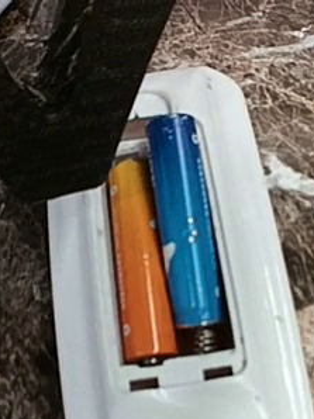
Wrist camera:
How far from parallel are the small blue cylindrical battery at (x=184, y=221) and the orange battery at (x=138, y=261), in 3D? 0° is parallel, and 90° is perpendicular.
9 degrees
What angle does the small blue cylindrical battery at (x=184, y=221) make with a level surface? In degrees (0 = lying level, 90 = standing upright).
11 degrees
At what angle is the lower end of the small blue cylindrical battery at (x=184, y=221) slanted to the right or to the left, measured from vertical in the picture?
7 degrees to the right
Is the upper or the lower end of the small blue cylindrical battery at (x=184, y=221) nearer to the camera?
the lower end
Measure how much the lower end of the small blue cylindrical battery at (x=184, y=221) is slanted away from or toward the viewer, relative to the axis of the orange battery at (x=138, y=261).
8 degrees away from the viewer
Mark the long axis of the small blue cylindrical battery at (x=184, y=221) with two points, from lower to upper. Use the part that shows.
(x=198, y=327) and (x=170, y=114)
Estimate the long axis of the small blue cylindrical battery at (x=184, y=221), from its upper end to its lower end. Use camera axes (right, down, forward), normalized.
x=0.11, y=0.94, z=-0.31
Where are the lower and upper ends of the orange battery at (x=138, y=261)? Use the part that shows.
(x=152, y=363) and (x=127, y=159)
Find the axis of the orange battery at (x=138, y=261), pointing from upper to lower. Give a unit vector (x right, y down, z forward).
x=0.12, y=0.89, z=-0.44
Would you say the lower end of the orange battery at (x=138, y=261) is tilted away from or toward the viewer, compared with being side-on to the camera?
toward the viewer
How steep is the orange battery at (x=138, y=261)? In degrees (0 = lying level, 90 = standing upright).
3 degrees
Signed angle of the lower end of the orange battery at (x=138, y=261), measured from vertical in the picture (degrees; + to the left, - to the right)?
-7
